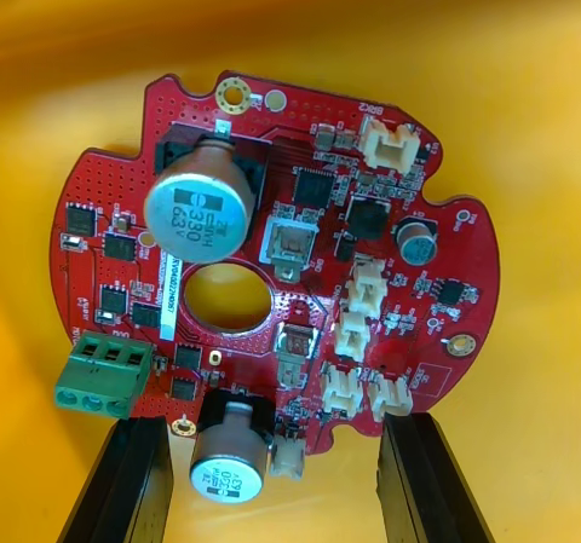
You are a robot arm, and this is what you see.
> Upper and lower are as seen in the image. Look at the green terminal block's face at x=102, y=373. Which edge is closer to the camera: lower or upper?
Lower
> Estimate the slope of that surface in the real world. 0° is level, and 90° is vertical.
78°
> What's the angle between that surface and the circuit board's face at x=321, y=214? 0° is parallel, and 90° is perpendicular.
80°
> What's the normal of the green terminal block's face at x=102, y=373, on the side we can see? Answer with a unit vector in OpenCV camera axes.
x=0.26, y=-0.72, z=-0.64
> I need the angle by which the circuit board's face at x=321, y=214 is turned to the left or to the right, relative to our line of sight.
0°
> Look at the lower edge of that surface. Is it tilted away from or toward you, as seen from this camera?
Away
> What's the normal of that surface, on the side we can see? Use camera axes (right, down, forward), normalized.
x=-0.06, y=0.50, z=-0.86
